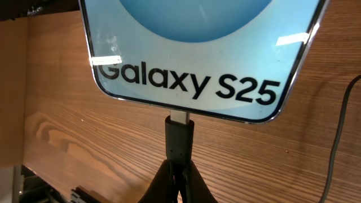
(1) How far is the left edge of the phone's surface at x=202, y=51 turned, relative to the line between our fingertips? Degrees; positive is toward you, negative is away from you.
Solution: -13
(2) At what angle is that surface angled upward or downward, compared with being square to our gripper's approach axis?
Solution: 3 deg downward.
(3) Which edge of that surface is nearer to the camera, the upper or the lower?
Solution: The upper edge.
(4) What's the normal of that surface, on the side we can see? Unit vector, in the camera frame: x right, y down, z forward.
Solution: x=-0.23, y=0.45, z=-0.86
